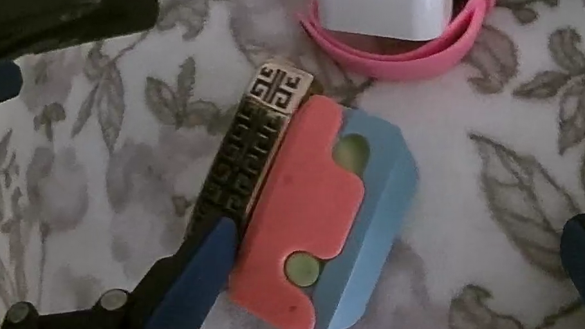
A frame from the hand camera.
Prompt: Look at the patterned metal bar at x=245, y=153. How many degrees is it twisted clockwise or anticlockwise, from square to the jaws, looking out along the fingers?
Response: 28° clockwise

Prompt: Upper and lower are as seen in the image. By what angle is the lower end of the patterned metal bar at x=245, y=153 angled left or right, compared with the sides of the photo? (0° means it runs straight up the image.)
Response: 26° left

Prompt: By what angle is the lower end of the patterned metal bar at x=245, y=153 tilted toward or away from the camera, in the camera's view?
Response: 4° away

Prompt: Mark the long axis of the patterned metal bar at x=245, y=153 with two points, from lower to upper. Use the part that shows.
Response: x=203, y=244 and x=292, y=64

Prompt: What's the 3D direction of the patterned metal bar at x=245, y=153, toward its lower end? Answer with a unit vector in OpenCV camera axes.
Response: (-0.45, 0.89, 0.03)

